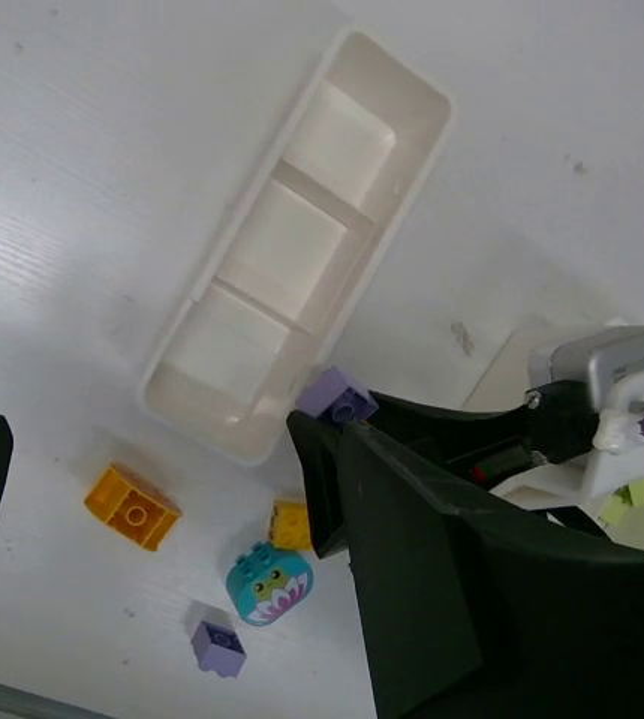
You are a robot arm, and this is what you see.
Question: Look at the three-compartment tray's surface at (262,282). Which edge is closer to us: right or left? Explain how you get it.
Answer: Normal (right, down, forward): [0.40, 0.14, -0.90]
Result: Left

